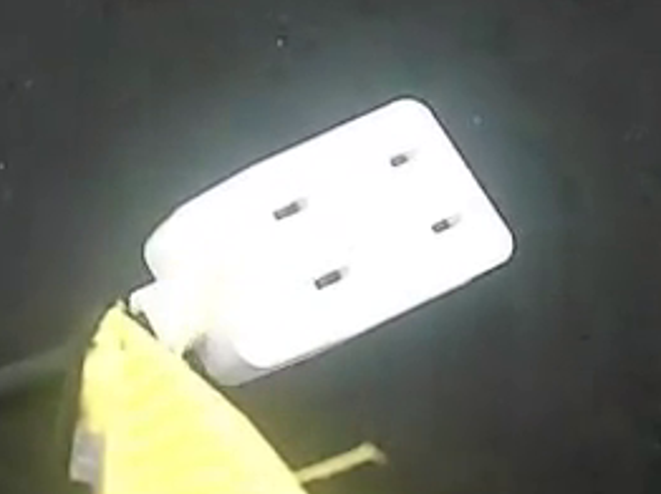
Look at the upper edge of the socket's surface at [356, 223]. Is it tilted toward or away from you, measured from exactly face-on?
away
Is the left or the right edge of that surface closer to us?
left
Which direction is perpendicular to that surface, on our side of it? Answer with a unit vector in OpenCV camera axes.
(0.34, -0.35, -0.87)
